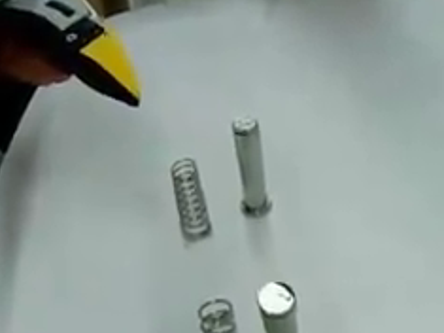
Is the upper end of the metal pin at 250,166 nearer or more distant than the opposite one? Nearer.
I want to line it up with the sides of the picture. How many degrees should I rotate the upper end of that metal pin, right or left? Turn it right by 7 degrees.
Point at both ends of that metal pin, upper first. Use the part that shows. 245,118 and 257,215
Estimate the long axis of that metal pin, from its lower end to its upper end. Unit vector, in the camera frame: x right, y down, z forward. [-0.16, -0.71, -0.68]
